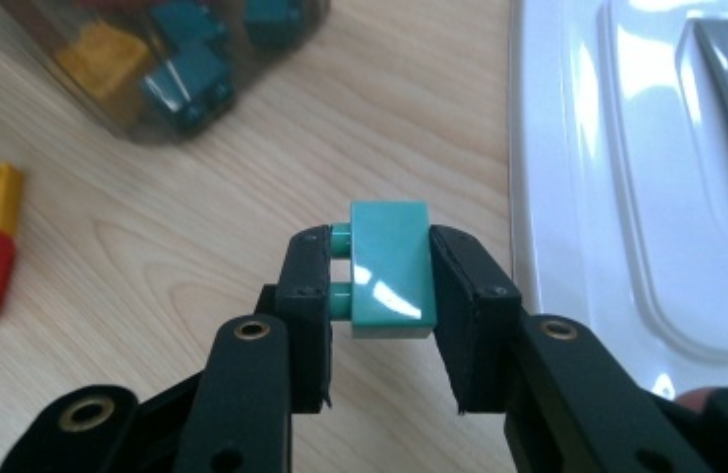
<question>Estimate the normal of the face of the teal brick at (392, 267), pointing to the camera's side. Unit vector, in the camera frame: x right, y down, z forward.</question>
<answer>(0.06, -0.47, -0.88)</answer>
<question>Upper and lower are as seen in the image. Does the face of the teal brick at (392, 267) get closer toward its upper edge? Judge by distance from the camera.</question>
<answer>No.</answer>
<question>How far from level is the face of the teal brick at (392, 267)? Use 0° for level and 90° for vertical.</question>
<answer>6 deg.</answer>
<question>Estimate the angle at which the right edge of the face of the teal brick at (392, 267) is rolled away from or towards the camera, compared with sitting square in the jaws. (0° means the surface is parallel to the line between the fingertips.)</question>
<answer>0 deg.</answer>
